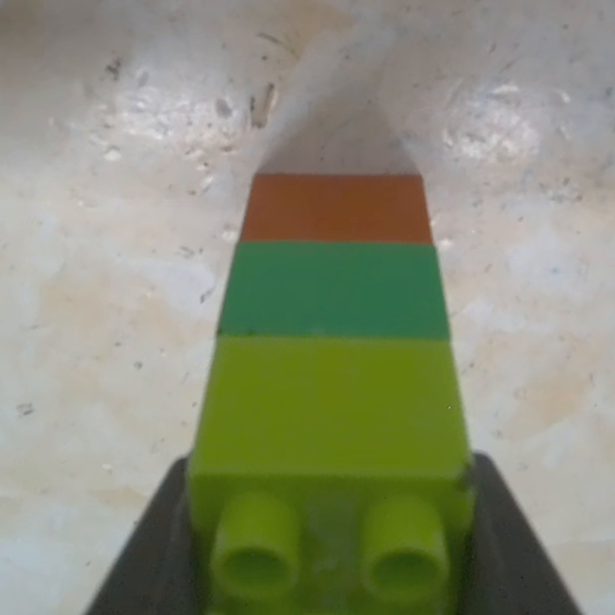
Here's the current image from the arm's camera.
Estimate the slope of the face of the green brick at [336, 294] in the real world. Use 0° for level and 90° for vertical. 89 deg
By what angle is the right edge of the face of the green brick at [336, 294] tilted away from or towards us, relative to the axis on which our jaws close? towards us by 1 deg
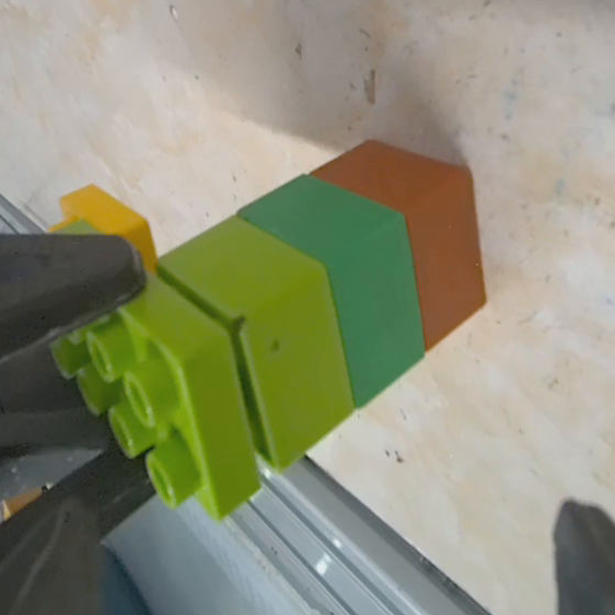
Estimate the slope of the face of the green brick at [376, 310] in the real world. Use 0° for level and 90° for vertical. 90 deg
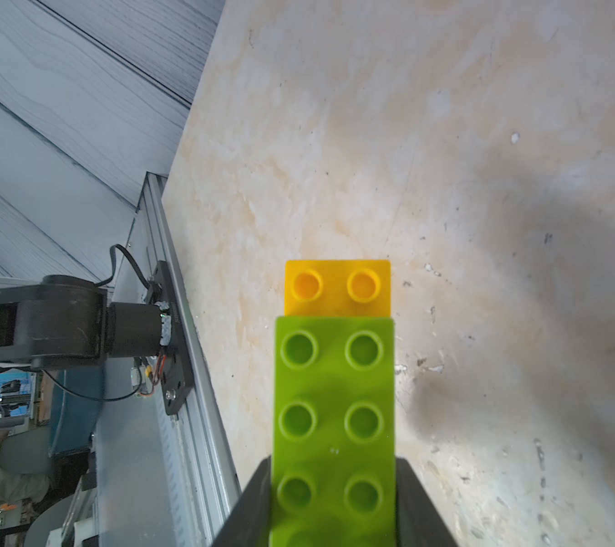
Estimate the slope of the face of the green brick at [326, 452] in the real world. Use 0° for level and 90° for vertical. 42 deg
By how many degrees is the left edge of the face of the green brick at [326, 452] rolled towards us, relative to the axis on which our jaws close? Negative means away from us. -1
